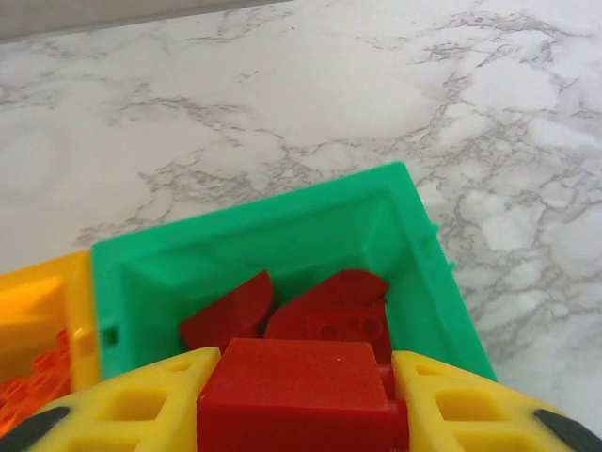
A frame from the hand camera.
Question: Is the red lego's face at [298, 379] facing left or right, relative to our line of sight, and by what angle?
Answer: Right by 2 degrees

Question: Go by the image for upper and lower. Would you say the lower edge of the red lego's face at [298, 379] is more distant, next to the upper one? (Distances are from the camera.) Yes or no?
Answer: No

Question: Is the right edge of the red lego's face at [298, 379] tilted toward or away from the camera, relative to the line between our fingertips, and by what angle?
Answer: Away from the camera by 1 degree

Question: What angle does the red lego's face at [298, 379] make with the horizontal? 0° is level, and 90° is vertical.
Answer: 60 degrees

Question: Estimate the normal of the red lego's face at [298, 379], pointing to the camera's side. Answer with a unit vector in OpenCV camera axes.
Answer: (0.02, -0.98, -0.18)

